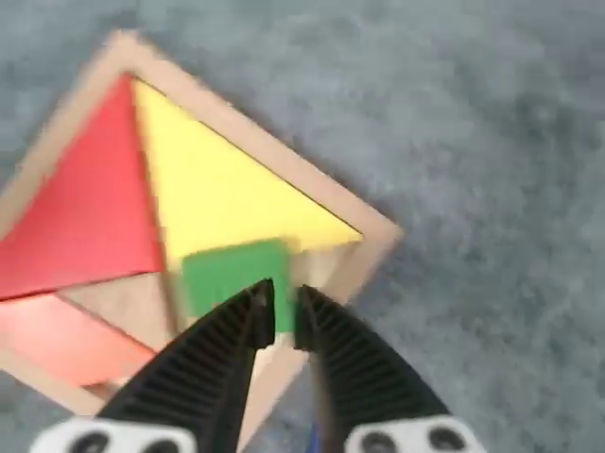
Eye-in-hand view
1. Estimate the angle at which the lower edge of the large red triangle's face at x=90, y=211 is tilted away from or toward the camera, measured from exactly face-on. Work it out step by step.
Normal (right, down, forward): [0.04, 0.08, -1.00]
Result: 3° away
